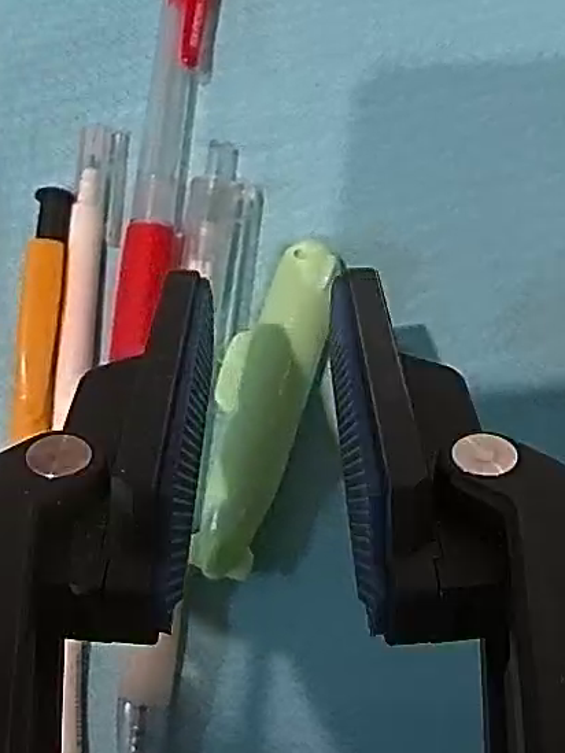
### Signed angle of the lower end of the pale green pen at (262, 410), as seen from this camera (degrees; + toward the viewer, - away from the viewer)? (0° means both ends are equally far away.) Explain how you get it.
Ends: lower (211, 577); upper (311, 240)
Axis, upper to lower (right, down, forward): [-0.27, 0.95, -0.16]
Result: 7

